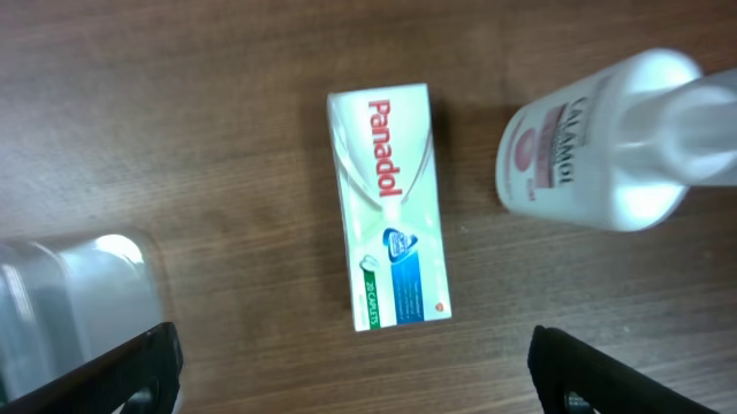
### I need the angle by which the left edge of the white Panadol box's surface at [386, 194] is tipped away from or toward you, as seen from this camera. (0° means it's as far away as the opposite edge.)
toward by 6 deg

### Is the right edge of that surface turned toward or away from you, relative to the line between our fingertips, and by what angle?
away by 3 deg

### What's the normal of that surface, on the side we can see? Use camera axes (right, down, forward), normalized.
x=0.05, y=0.01, z=-1.00

